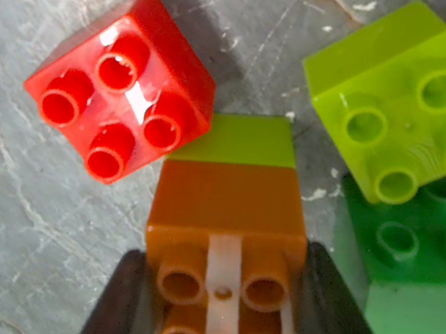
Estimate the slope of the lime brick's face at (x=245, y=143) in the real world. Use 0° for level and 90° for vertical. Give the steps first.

Normal (right, down, forward): x=0.03, y=-0.74, z=-0.67
Up: x=-0.06, y=0.64, z=-0.77
Result: 88 deg.

